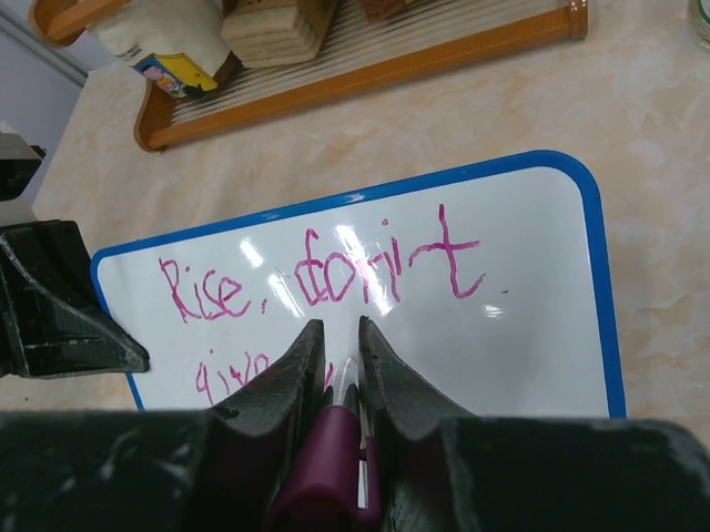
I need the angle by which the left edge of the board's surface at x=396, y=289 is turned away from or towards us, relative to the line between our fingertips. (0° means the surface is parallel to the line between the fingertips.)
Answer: Away by 26°
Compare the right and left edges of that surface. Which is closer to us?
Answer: Right
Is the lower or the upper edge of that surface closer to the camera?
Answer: Upper
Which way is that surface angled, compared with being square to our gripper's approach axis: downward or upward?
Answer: Up
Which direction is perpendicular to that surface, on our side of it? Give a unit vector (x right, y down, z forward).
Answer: [-0.43, 0.25, -0.87]
